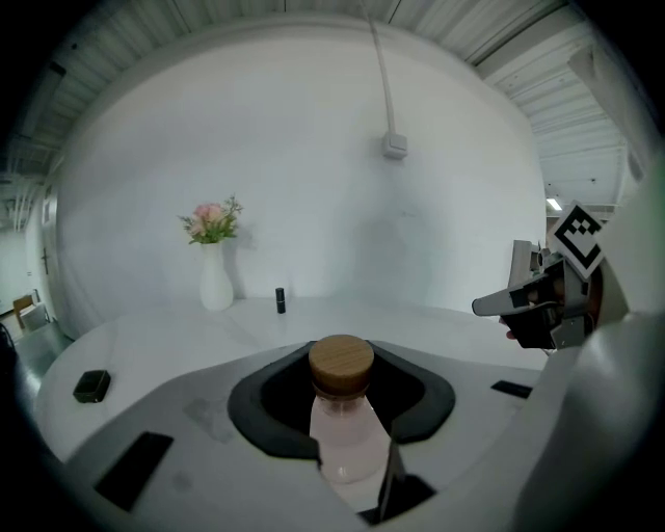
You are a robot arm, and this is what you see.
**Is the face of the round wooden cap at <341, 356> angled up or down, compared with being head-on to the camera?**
up

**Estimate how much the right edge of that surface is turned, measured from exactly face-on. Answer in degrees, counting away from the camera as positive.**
5

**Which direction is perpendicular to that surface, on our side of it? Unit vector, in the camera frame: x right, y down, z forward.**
(0.05, -0.93, -0.37)

